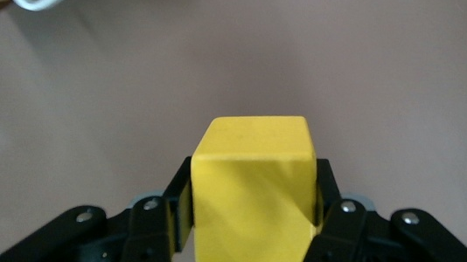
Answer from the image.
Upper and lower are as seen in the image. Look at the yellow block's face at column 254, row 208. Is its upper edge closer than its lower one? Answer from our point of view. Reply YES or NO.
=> YES
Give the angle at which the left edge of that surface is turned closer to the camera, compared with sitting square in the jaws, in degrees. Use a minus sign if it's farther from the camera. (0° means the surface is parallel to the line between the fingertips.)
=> -2
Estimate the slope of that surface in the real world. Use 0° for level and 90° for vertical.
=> 8°
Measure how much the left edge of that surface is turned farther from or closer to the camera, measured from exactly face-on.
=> 6° farther
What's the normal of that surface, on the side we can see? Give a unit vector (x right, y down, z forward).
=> x=-0.16, y=0.25, z=-0.95
